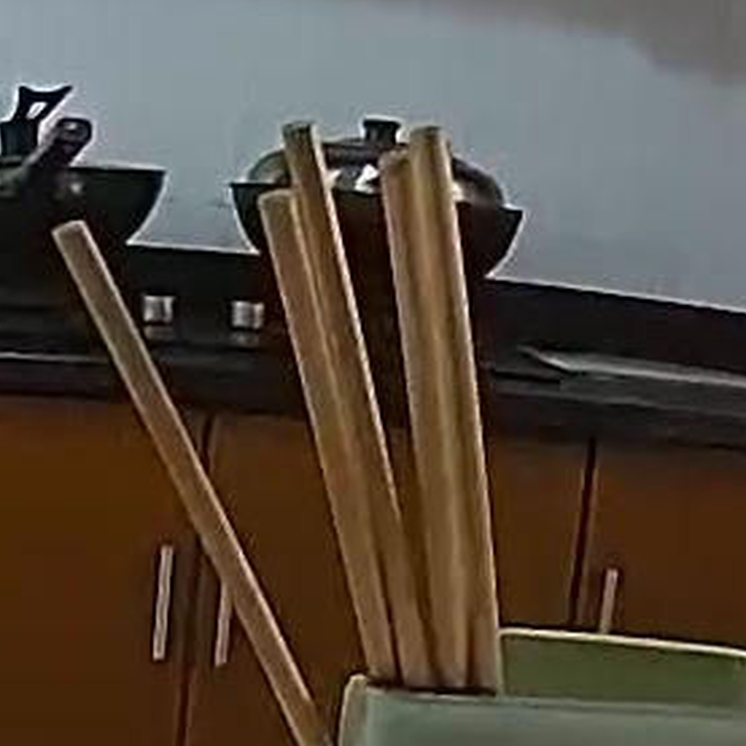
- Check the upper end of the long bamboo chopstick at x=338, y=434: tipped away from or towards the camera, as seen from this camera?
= Towards
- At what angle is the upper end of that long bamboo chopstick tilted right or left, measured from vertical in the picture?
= 12° left
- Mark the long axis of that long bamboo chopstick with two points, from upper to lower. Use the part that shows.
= x=282, y=187 and x=389, y=683
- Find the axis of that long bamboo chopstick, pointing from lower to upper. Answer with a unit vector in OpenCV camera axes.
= (-0.17, -0.86, -0.49)
